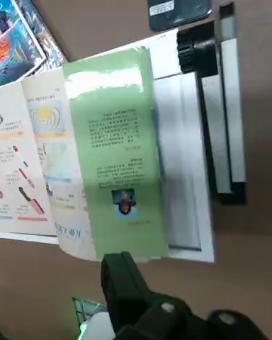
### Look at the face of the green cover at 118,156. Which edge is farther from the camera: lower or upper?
Lower.

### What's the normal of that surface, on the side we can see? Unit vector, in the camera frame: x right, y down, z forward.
x=0.00, y=0.26, z=-0.97

